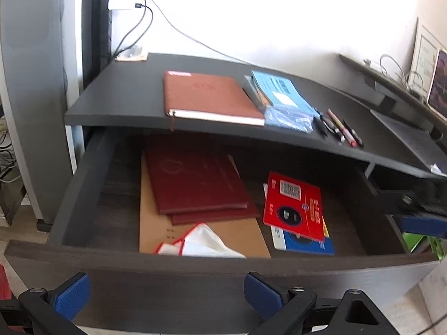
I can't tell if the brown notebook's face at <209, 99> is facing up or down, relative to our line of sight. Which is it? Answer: Up
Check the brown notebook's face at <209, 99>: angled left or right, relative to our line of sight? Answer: Right
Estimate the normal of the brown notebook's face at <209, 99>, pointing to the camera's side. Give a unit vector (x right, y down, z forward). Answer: [0.20, -0.79, -0.58]
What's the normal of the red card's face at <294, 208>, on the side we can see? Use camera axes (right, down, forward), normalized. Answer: [0.19, -0.78, -0.60]
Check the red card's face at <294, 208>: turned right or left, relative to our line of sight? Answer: Right
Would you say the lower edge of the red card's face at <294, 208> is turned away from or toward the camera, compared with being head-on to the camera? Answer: Toward
